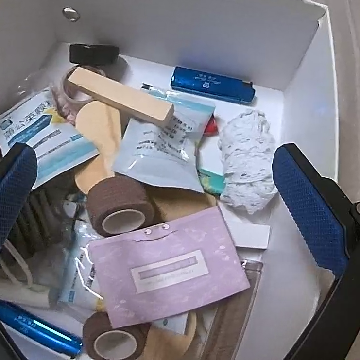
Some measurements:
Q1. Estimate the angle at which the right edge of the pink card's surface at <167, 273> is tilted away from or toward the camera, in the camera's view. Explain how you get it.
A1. Normal (right, down, forward): (0.00, -0.31, -0.95)
Result: Toward by 2 degrees.

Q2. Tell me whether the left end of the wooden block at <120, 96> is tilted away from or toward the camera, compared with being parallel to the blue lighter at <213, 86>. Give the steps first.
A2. Ends: left <70, 73>; right <171, 118>
Axis, right to left (right, down, forward): (-0.88, -0.43, 0.20)
Other ends: left <172, 76>; right <254, 95>
Other axis, right to left: (-0.96, -0.27, 0.06)
Result: Away.

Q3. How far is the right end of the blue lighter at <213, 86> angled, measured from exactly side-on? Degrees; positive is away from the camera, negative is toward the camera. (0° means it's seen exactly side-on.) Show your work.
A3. Ends: right <254, 95>; left <172, 76>
Axis, left to right (right, down, forward): (0.96, 0.27, -0.06)
Result: -2

